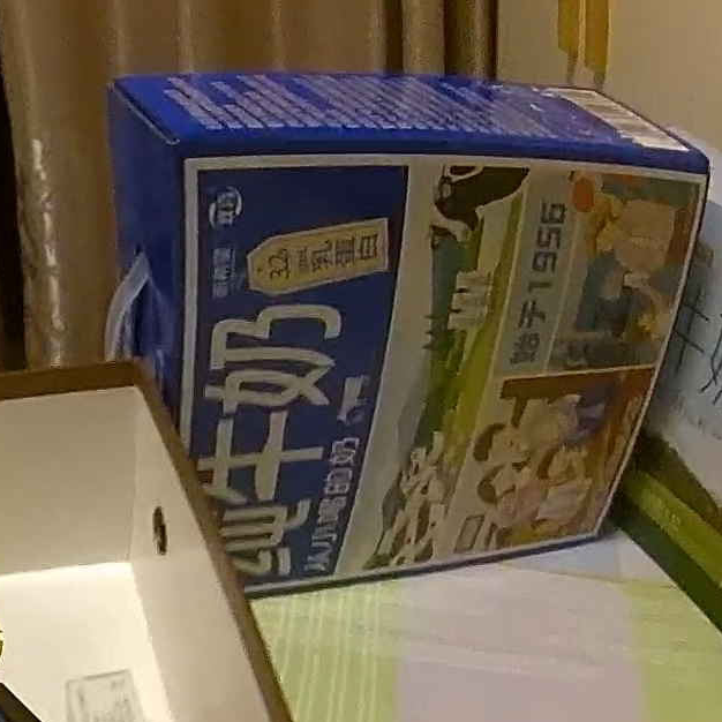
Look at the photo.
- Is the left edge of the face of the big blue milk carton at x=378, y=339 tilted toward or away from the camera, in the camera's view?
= Toward the camera
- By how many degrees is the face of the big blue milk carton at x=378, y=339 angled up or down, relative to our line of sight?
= Down by 34°
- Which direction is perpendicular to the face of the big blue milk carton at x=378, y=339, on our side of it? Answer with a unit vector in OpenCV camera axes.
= (0.41, 0.53, -0.75)
